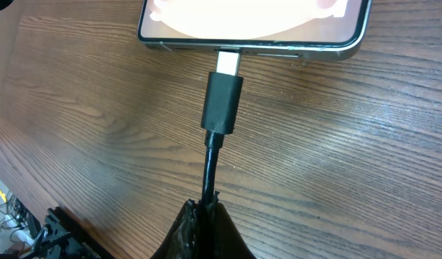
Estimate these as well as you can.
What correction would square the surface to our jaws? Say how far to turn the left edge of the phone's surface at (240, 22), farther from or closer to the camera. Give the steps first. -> Normal (right, down, forward): (-0.33, -0.02, -0.94)
Line between the fingertips: (1.00, 0.01, 0.04)
Result: turn it closer to the camera by 22°
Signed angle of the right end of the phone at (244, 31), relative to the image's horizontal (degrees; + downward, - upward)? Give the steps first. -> Ends: right (364, 34); left (137, 29)
Result: 1
